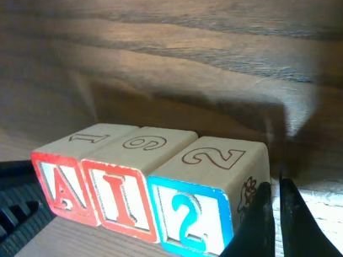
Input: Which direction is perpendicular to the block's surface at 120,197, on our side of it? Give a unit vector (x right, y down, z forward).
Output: (-0.62, 0.33, -0.71)
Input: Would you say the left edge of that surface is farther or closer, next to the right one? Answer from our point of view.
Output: farther
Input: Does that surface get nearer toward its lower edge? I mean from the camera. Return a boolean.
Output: false
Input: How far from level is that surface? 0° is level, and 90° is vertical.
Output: 2 deg
